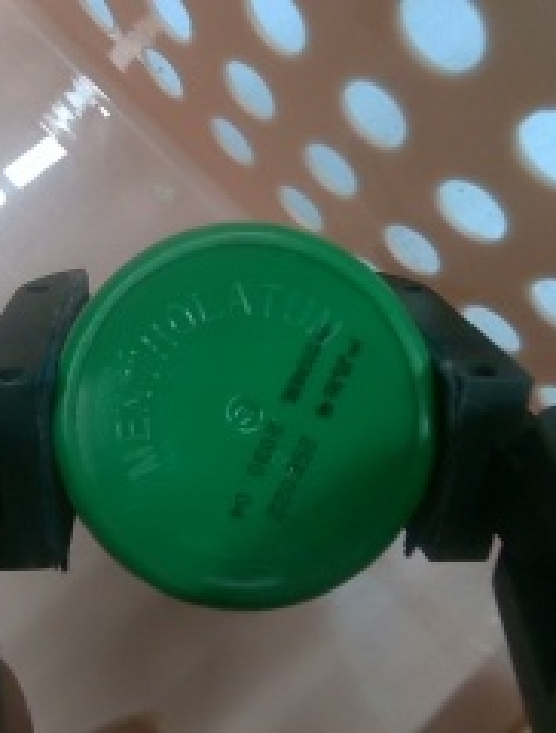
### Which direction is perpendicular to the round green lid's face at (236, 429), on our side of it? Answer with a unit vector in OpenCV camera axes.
x=0.15, y=-0.03, z=-0.99

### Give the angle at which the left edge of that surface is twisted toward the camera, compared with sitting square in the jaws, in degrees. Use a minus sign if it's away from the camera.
1

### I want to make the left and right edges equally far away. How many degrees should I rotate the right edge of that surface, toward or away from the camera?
Turn it toward the camera by 5 degrees

